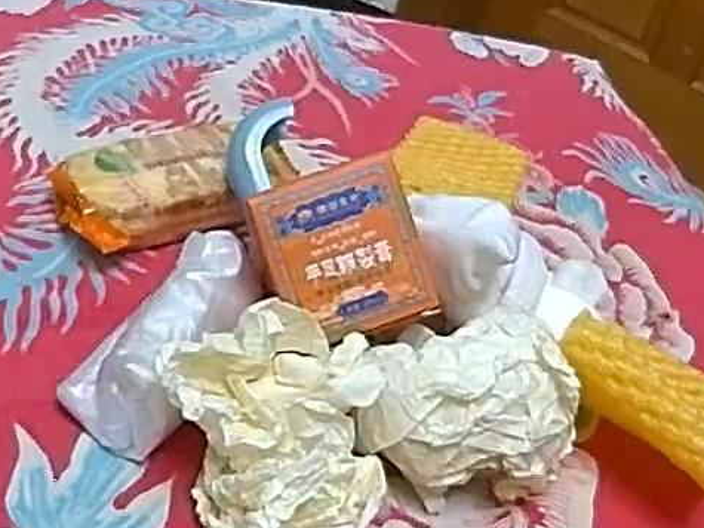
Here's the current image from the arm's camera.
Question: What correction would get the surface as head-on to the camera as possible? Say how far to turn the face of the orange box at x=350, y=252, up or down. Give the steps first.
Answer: Normal (right, down, forward): [0.18, -0.16, -0.97]
Result: Turn it down by 10°.

